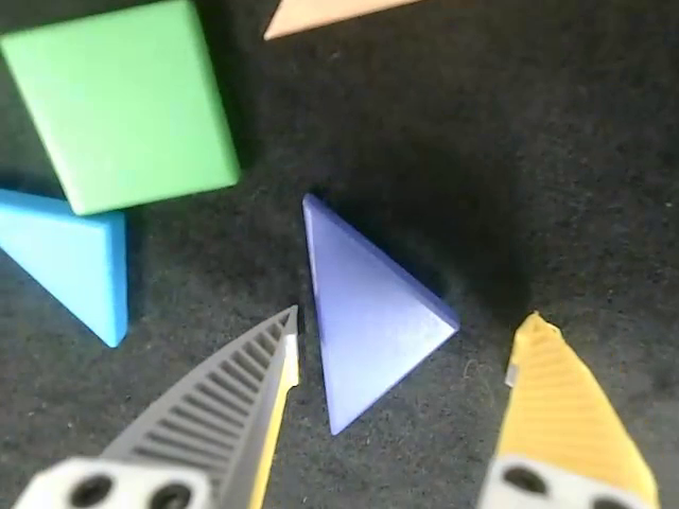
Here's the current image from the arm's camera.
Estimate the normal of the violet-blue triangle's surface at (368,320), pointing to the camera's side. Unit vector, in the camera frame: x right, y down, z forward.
x=0.01, y=0.39, z=-0.92

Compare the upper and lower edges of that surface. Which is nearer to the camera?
the upper edge

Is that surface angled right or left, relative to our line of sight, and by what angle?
right by 4°

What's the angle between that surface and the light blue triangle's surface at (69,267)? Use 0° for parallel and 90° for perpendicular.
0°

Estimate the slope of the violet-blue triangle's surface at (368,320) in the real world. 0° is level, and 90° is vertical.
3°

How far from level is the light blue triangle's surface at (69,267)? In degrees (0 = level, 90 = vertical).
3°

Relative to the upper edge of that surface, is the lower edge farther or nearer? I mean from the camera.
farther

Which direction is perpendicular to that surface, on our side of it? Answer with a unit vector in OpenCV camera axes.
x=0.01, y=0.39, z=-0.92

